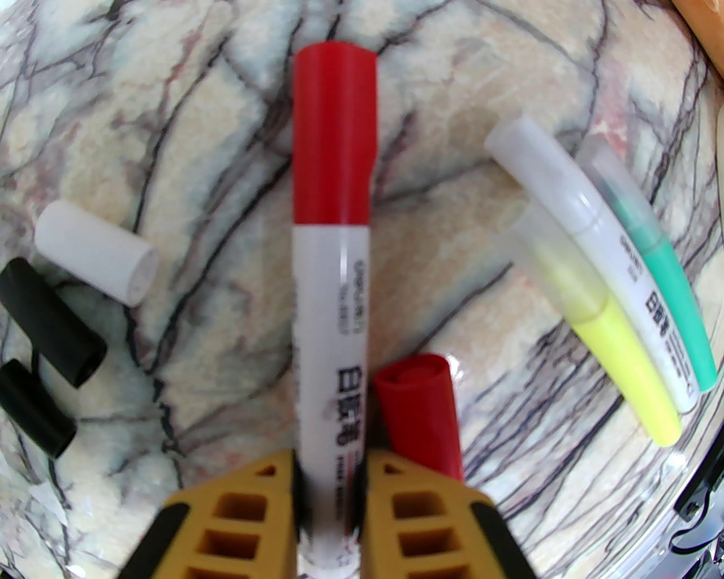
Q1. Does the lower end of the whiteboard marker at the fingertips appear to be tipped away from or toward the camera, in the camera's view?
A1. Away.

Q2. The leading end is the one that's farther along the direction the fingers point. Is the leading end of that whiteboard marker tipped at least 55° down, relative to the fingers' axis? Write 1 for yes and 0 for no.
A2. 0

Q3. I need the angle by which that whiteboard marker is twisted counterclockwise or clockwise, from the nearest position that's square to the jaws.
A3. 0°.

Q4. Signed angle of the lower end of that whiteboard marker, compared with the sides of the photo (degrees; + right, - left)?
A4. -1

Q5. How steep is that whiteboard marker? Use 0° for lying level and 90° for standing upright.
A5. 2°.

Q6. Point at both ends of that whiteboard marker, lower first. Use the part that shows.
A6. 327,578 and 334,42

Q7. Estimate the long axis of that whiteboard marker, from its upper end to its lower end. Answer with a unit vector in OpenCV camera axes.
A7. x=-0.02, y=0.99, z=0.14

